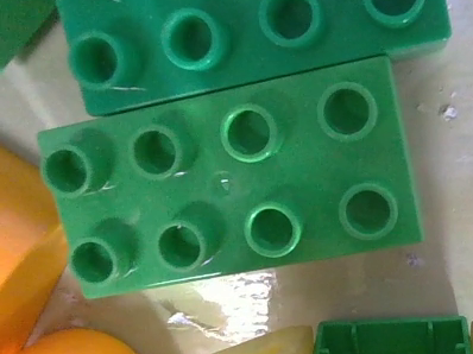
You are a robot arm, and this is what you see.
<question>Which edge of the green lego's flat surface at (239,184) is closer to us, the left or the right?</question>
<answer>The right edge</answer>
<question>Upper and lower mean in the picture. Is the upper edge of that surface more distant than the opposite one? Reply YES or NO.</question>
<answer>NO</answer>
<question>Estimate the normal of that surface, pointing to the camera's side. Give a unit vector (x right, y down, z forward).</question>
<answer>x=-0.36, y=0.16, z=-0.92</answer>
